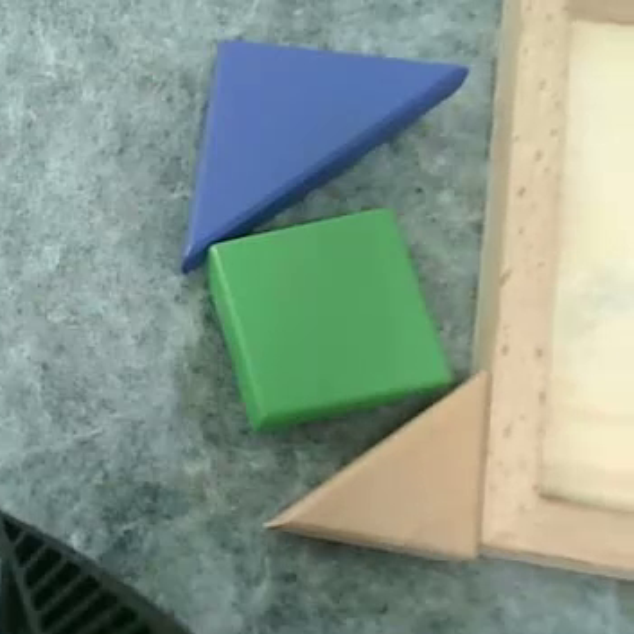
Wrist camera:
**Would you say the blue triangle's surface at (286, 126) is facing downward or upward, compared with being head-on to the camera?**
up

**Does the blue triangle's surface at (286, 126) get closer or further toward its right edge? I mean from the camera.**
further

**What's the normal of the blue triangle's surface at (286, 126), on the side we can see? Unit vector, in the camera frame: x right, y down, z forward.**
(0.19, -0.34, -0.92)

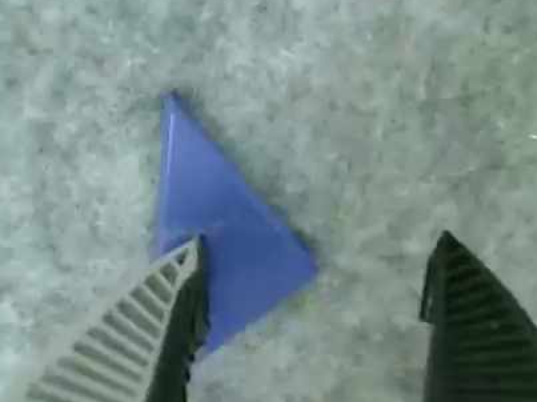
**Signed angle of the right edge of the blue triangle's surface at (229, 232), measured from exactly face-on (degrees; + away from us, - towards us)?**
2

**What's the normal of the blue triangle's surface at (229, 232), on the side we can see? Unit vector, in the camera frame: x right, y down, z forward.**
(0.09, 0.36, -0.93)

